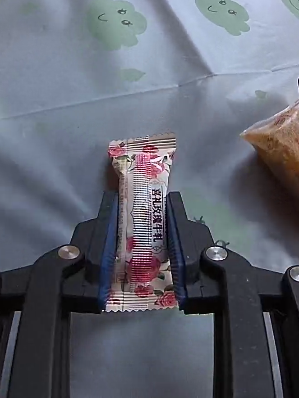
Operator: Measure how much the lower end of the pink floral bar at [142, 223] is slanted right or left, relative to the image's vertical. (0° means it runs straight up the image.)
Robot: right by 1 degree
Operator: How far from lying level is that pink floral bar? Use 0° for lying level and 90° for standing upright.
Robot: 1 degree
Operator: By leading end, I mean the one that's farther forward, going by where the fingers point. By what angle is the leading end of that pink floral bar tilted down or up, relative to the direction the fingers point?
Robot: up by 42 degrees
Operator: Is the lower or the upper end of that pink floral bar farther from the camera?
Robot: the upper end
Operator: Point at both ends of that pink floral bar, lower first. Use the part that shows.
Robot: [143, 311] and [141, 133]
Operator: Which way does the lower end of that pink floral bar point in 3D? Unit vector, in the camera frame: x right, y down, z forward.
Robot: [0.02, 0.95, -0.31]
